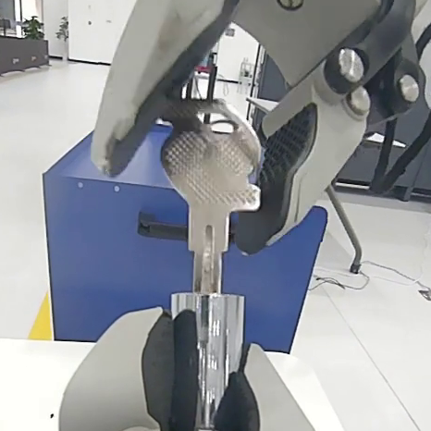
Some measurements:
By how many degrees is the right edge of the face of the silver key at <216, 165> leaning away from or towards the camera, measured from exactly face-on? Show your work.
Normal (right, down, forward): (0.09, -0.04, -1.00)
Result: away by 5 degrees

